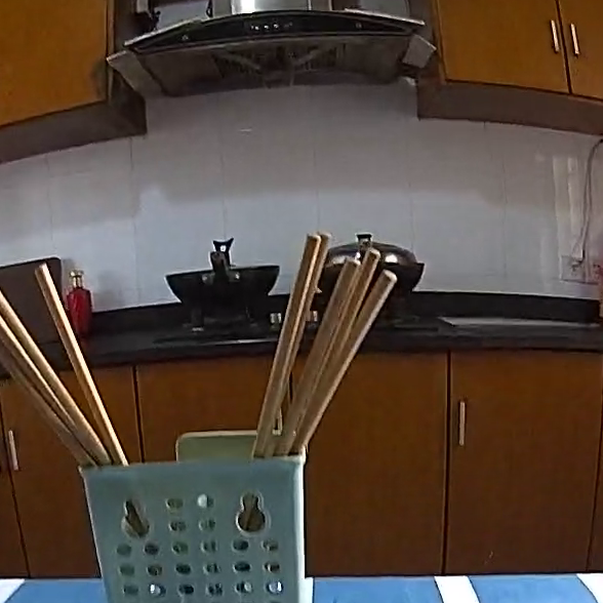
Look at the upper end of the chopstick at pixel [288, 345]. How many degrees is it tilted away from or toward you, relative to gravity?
toward by 19°

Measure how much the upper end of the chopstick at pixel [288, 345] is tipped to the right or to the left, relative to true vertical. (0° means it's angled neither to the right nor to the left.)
right by 17°

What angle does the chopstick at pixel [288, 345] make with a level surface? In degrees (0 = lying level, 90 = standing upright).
65°

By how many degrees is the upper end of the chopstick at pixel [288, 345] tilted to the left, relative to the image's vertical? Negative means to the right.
-16

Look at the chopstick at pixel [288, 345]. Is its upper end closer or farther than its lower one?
closer

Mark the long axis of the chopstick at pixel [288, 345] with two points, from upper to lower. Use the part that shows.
[320, 233] and [257, 458]

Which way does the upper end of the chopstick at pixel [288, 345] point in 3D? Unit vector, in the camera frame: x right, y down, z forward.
[0.26, -0.91, -0.31]

